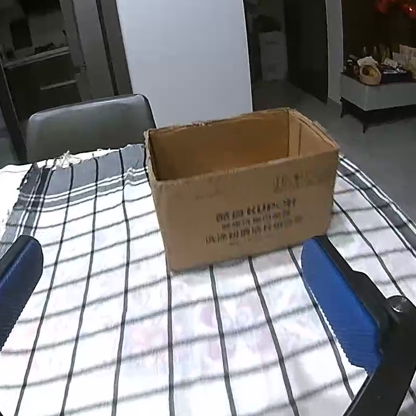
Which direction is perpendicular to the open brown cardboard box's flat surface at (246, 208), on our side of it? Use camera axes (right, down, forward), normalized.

x=0.20, y=0.62, z=-0.76

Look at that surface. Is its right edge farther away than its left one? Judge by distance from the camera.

yep

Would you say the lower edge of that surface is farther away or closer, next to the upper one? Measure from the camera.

farther away

